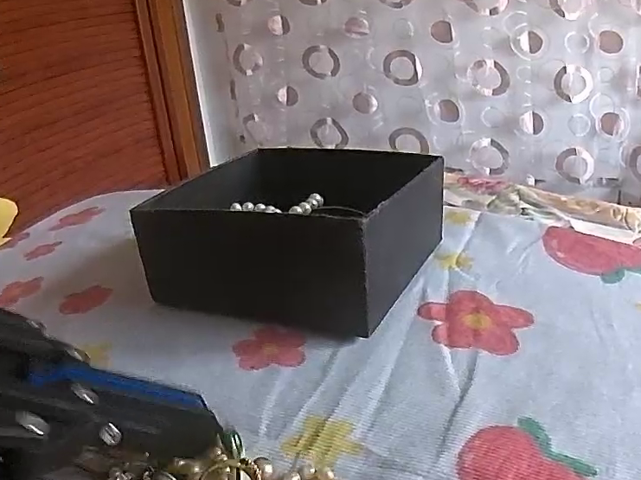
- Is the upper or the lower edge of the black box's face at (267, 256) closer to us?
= upper
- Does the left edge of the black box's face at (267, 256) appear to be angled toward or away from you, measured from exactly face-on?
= away
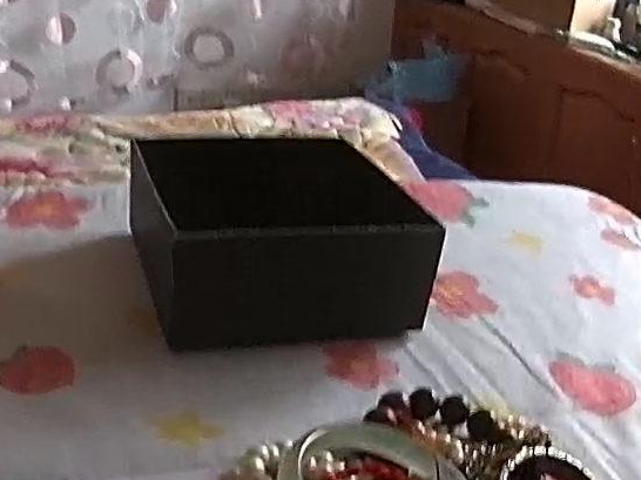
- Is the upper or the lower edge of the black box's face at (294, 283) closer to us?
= upper
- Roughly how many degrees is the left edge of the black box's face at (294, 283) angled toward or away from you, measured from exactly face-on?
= 22 degrees toward
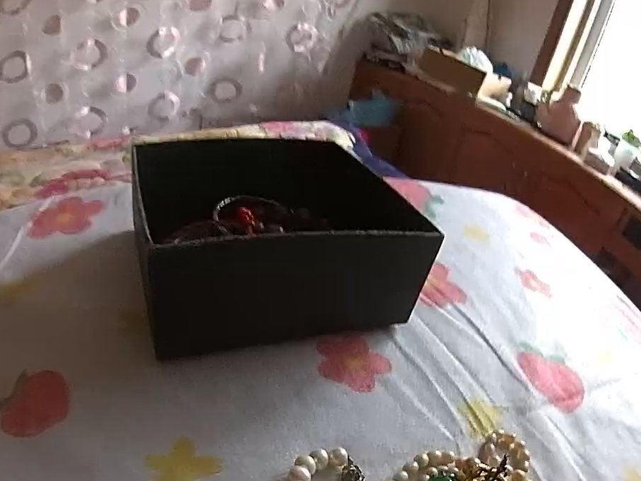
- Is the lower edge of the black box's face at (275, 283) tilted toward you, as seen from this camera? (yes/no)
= no
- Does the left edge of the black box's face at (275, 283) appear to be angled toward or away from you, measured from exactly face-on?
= toward
